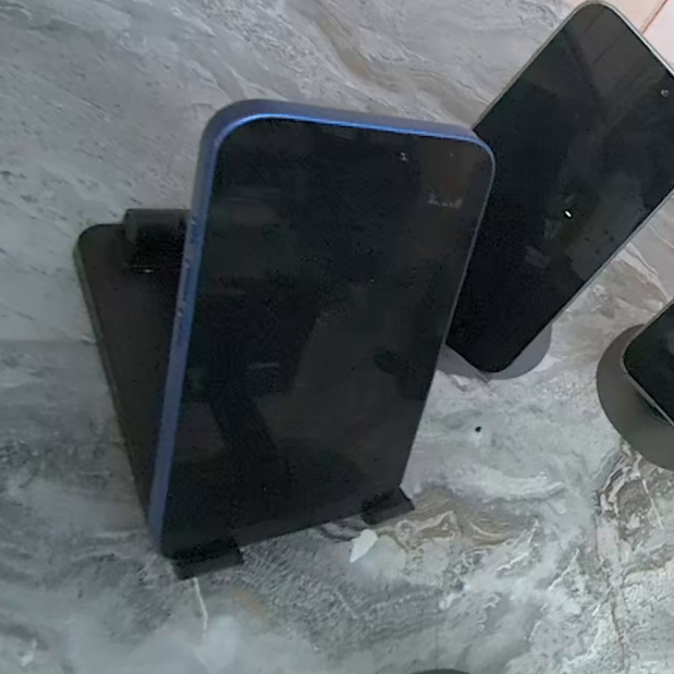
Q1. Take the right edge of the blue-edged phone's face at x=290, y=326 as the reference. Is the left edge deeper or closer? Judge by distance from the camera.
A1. closer

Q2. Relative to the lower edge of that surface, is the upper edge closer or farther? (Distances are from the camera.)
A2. closer

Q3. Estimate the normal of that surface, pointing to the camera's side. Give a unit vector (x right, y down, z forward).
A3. x=0.34, y=0.60, z=-0.72

